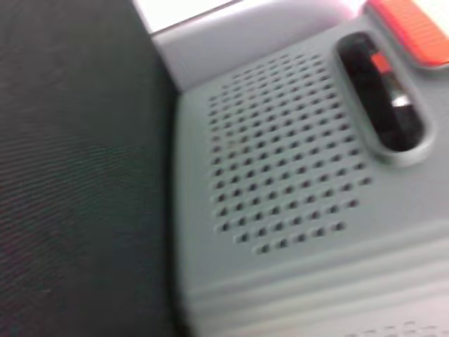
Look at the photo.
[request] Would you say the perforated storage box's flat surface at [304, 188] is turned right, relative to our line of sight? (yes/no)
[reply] no
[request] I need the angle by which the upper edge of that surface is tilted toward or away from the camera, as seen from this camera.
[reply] 35 degrees away
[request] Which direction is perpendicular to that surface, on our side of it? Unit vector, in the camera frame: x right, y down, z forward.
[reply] [-0.44, -0.58, -0.69]
